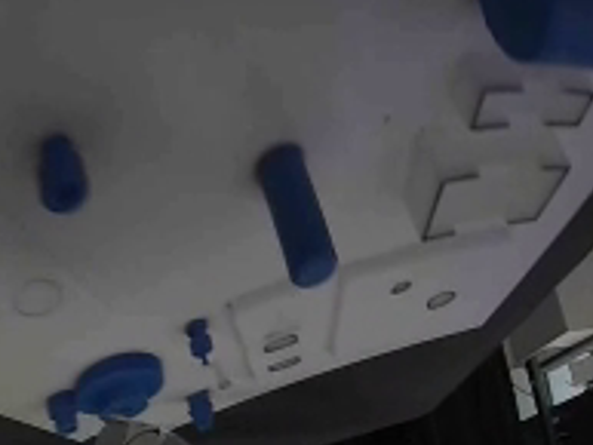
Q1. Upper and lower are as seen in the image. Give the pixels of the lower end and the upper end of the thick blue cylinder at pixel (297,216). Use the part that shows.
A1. (318,284) and (273,147)

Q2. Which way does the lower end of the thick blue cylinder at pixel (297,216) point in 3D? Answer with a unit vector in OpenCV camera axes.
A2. (0.30, 0.81, -0.50)

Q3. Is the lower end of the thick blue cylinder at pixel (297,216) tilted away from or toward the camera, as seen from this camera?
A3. Toward the camera.

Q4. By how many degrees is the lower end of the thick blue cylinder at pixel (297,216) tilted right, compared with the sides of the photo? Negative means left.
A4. 18

